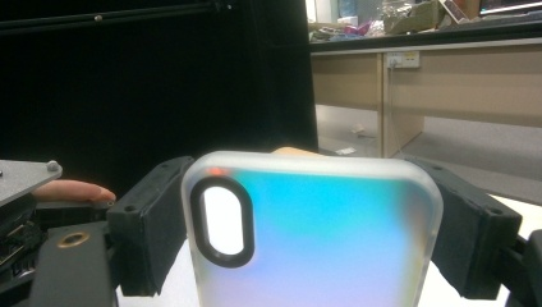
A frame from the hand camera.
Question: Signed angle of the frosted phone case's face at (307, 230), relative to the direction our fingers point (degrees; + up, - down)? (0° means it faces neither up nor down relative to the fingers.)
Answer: -1

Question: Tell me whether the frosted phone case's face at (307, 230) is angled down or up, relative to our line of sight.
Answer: down

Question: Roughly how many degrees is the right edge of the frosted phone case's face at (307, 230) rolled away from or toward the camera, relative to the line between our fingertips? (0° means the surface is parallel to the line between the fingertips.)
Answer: 5° toward

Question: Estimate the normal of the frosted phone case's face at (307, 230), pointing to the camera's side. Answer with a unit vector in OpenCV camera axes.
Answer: x=-0.09, y=0.32, z=-0.94

